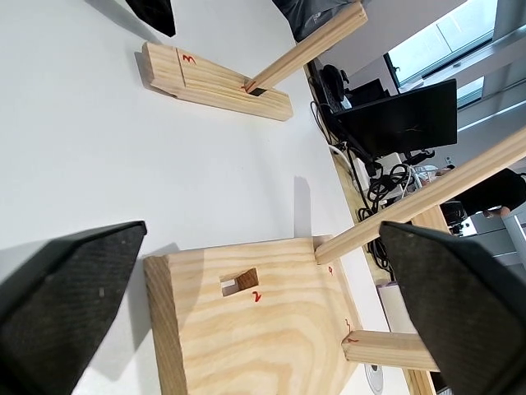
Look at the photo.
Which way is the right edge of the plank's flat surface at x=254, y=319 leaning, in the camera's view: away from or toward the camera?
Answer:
away
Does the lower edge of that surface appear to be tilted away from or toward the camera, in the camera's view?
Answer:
toward
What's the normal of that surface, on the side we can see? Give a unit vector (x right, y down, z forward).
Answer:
[0.76, -0.38, -0.53]
